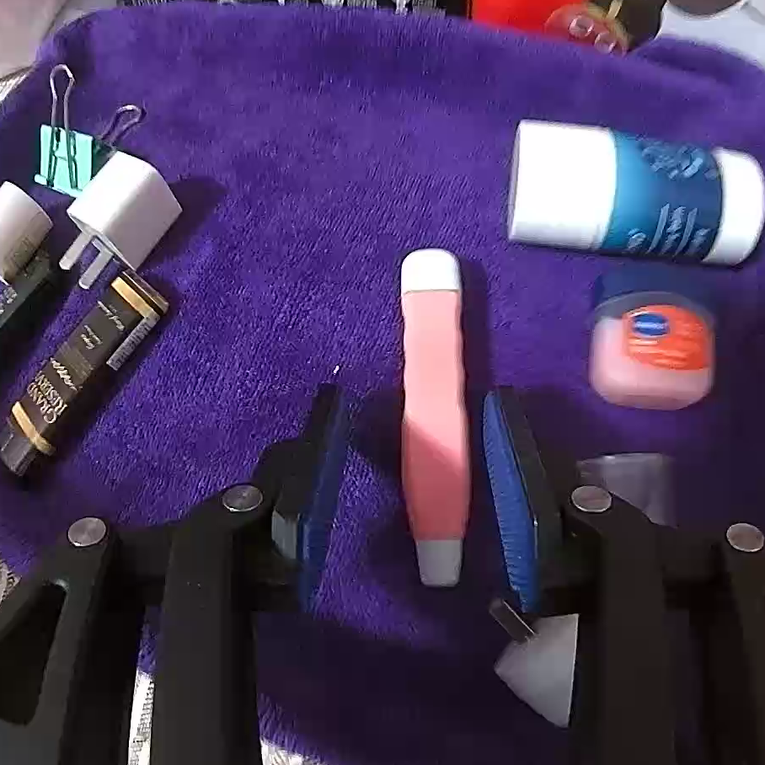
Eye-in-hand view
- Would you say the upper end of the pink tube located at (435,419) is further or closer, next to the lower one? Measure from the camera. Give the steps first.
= Ends: upper (429,249); lower (440,586)
Axis, lower to upper (right, down, forward): x=0.01, y=-0.96, z=0.29
Result: further
